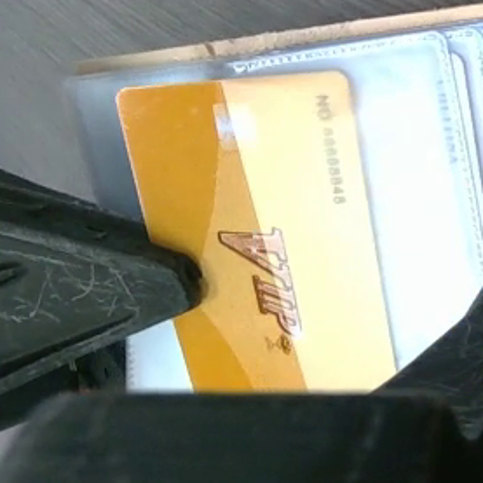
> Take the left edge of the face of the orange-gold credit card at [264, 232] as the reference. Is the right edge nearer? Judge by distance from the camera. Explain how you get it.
Normal (right, down, forward): (-0.43, 0.37, -0.83)
Result: Yes.
